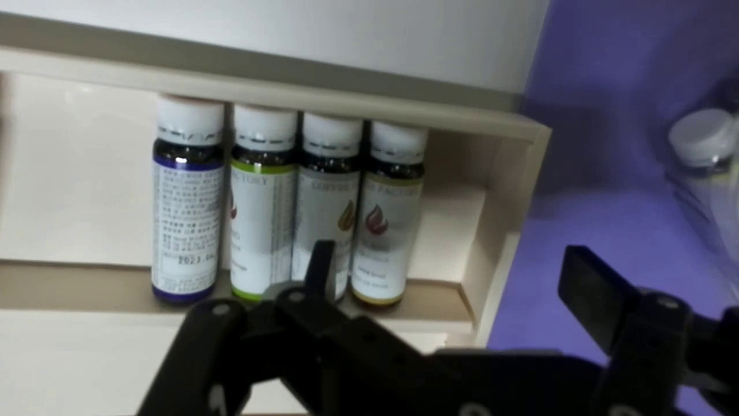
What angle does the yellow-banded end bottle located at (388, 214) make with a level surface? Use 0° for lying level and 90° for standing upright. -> 0°
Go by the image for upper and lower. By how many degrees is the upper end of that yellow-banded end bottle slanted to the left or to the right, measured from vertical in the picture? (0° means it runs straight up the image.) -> 9° right
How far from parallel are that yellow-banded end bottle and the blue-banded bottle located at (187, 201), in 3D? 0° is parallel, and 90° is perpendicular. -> 6°
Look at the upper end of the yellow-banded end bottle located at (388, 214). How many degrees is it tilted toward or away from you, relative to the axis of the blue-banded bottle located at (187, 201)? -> 5° toward
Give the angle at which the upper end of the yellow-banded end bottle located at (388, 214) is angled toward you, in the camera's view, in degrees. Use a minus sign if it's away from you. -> 23
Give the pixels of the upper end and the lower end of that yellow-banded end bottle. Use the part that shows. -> (402, 124) and (374, 305)
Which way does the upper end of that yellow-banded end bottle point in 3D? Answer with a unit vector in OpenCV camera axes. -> [0.12, -0.92, -0.36]
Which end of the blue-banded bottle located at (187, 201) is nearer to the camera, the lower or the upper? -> upper
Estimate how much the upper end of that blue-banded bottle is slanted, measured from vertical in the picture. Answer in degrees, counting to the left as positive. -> -3
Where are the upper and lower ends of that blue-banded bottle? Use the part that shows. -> (193, 98) and (181, 304)
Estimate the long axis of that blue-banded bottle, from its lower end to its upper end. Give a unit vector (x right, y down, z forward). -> [0.18, -0.94, -0.28]
